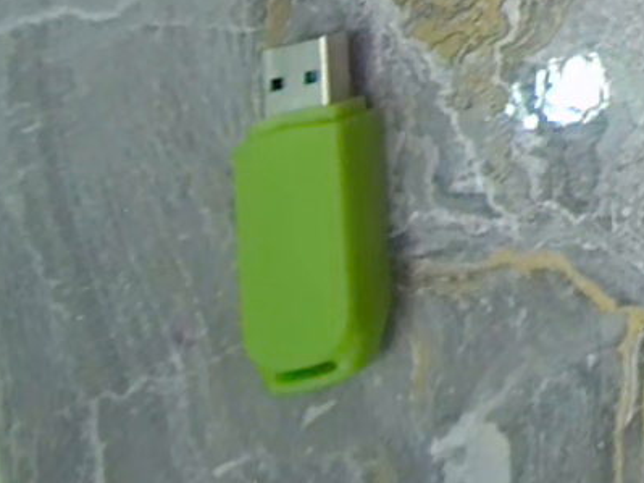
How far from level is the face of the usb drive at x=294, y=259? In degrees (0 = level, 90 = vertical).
1 deg
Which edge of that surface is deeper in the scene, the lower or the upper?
Lower
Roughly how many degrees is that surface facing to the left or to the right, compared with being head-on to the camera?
44 deg left
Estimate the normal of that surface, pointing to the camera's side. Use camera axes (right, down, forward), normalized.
[-0.67, 0.23, -0.71]
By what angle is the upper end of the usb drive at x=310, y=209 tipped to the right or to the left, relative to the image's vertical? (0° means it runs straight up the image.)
2 deg left
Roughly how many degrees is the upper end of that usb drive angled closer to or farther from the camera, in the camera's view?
4 deg closer
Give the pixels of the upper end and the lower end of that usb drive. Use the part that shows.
x=305, y=39 and x=315, y=390
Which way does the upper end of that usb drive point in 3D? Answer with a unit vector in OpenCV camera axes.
[-0.18, -0.98, -0.08]
